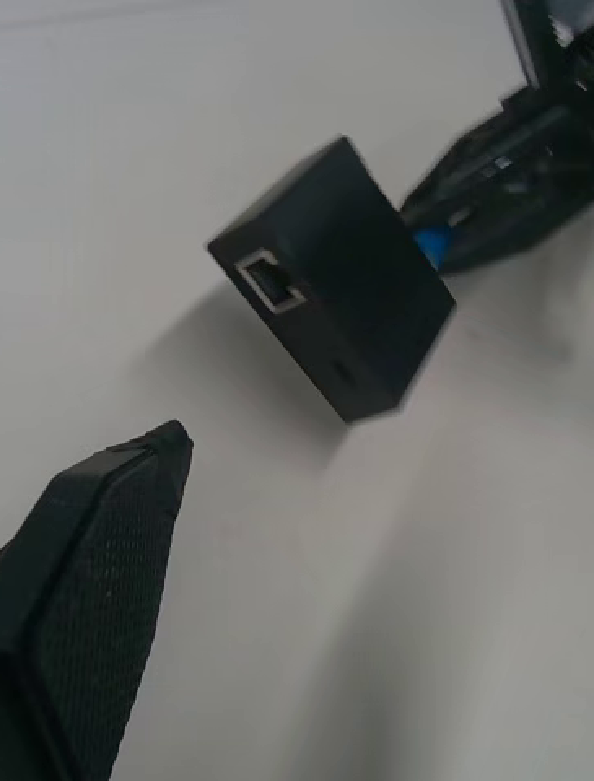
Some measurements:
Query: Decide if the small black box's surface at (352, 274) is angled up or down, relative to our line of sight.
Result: Up.
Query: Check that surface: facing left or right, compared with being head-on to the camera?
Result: Right.
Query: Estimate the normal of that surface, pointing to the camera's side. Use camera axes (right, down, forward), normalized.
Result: (0.58, -0.17, -0.80)
